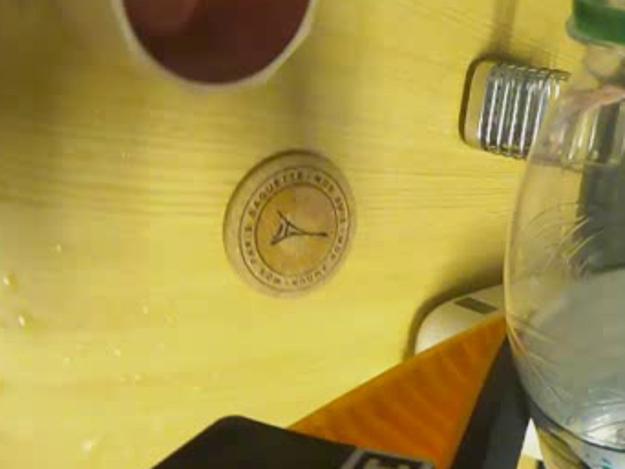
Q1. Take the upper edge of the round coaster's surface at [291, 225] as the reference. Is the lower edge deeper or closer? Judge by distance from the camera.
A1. Deeper.

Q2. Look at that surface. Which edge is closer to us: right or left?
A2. Left.

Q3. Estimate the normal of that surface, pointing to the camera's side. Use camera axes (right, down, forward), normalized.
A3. (0.60, 0.21, -0.78)

